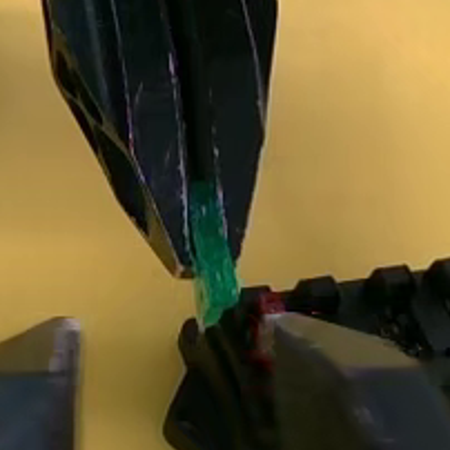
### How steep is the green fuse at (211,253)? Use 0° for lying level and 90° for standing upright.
23°

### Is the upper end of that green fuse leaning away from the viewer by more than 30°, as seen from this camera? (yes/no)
No

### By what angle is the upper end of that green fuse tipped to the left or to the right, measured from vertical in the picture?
Left by 9°

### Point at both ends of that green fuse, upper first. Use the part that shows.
(200,183) and (222,324)

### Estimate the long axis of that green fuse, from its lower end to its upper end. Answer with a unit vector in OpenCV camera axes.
[-0.16, -0.94, 0.29]

